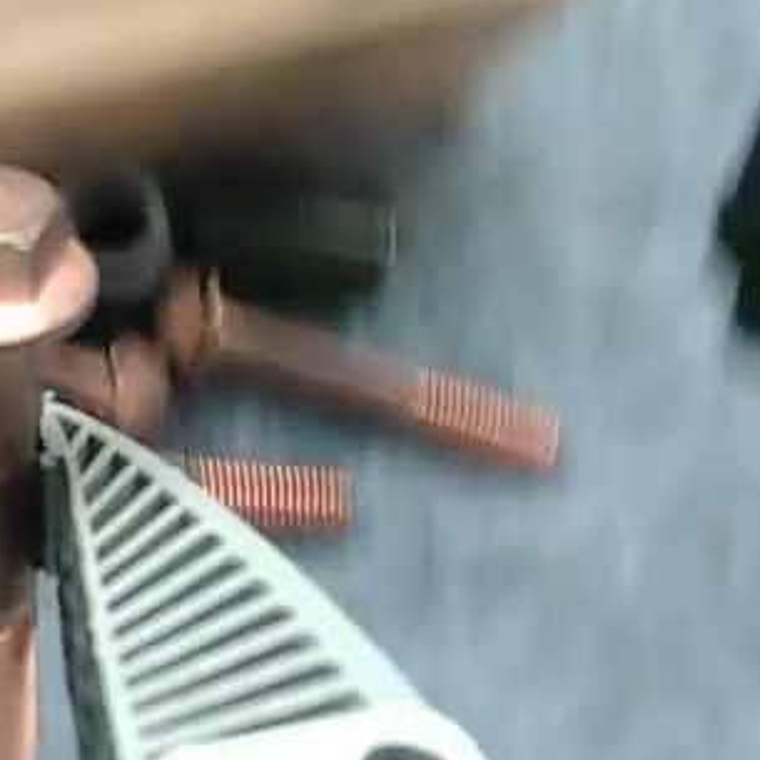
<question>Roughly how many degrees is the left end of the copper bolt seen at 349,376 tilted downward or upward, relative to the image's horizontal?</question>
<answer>18° upward</answer>
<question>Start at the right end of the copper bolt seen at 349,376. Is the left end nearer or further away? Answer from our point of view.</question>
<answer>nearer</answer>
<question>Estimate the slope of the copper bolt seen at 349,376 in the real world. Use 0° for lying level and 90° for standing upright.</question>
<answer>5°</answer>
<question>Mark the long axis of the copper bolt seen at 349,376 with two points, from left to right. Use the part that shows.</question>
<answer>161,313 and 560,447</answer>
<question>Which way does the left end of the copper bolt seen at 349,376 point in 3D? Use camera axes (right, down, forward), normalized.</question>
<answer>[-0.88, -0.29, -0.38]</answer>
